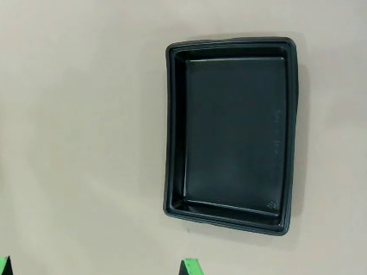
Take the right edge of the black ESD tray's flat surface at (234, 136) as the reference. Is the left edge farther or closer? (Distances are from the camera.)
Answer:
farther
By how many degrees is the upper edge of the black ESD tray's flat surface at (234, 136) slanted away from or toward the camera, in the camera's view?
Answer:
0°
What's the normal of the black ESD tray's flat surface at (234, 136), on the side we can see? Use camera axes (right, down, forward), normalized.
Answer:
(-0.38, 0.01, -0.93)
